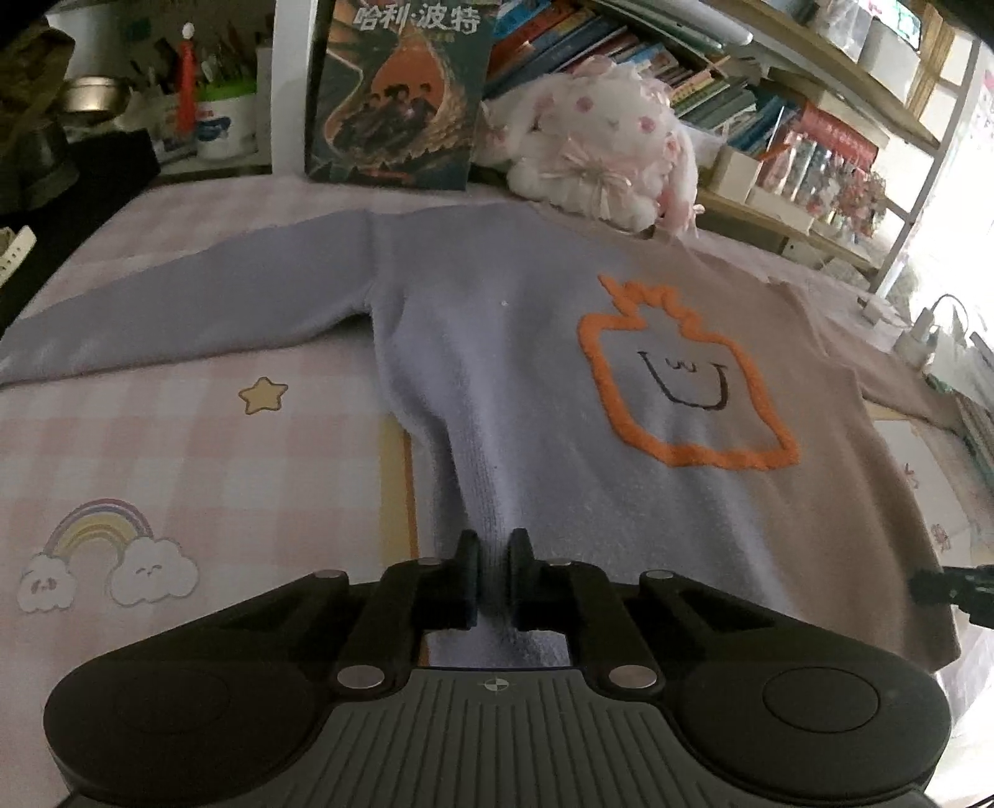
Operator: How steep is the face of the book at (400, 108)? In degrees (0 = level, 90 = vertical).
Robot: 75°
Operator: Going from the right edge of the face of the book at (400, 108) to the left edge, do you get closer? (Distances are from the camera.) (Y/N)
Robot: N
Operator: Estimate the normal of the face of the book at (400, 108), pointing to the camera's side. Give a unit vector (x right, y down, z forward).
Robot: x=-0.07, y=0.49, z=-0.87
